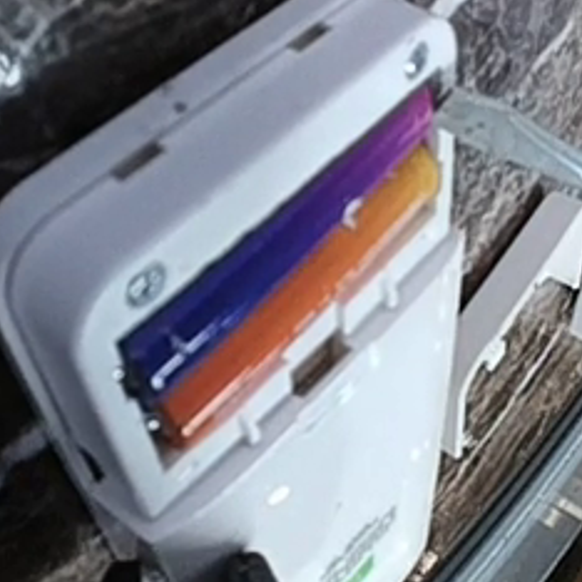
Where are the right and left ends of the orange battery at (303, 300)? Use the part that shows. (437, 161) and (163, 434)
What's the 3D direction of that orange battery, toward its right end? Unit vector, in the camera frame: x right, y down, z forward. (0.66, -0.65, 0.39)
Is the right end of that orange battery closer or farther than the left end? farther
